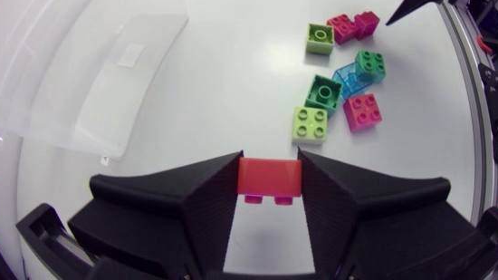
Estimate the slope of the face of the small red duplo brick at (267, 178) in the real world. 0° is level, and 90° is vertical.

7°.

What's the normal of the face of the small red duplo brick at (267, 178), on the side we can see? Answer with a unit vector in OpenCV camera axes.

[-0.12, -0.10, -0.99]

